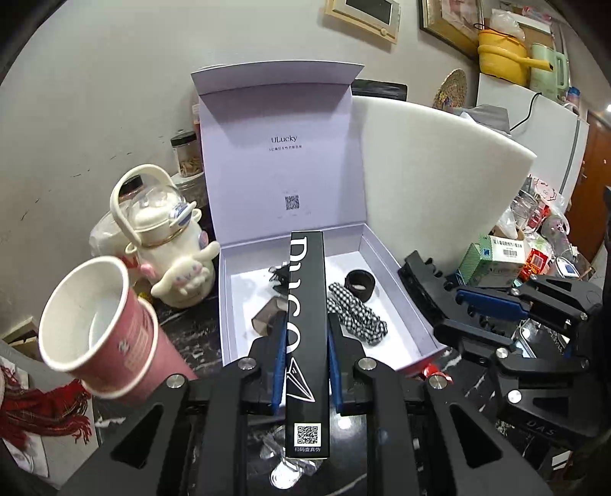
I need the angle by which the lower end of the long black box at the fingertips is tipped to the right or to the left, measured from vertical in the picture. 1° to the left
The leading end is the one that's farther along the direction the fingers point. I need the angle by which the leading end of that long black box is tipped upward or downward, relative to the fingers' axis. 40° upward
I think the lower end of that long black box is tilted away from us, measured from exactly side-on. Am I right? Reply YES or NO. NO
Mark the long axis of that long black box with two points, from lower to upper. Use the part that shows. (305,458) and (308,231)
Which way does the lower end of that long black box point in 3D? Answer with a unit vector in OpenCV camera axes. (-0.01, 0.80, -0.60)
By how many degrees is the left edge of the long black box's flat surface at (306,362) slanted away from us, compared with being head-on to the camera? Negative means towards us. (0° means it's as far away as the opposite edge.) 0
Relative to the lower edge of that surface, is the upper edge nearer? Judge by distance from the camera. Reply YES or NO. NO
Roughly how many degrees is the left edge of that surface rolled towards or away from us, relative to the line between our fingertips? 1° away from us
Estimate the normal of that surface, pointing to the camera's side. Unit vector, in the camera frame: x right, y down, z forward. (-0.01, -0.61, -0.79)
